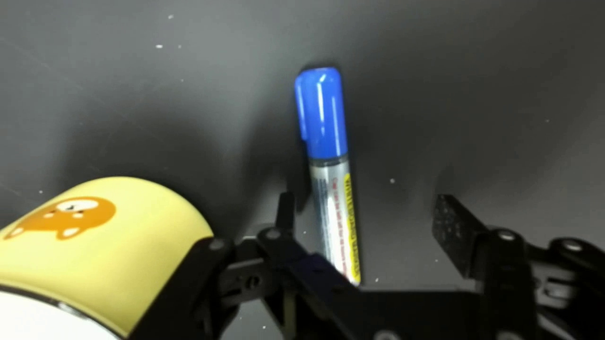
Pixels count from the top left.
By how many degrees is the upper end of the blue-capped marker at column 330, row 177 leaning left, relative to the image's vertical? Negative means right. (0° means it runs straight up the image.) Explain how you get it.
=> Ends: upper column 314, row 68; lower column 346, row 287
Result: 8
